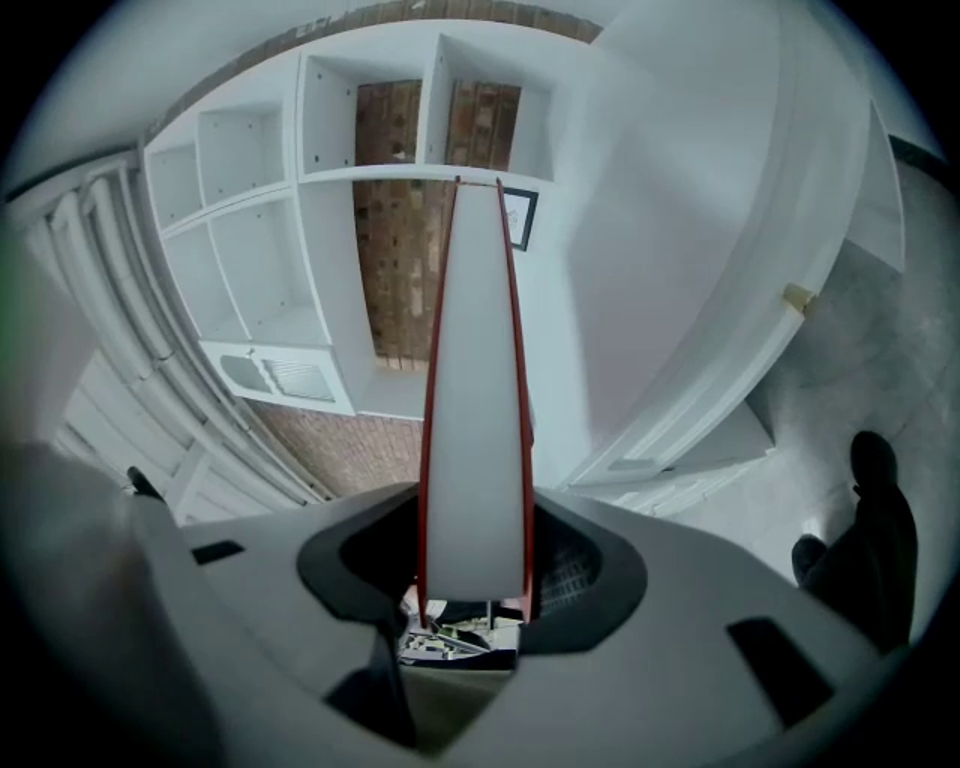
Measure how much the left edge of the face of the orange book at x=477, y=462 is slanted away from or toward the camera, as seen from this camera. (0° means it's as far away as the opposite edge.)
4° toward

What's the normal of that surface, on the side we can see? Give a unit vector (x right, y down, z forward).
[0.08, -0.36, -0.93]

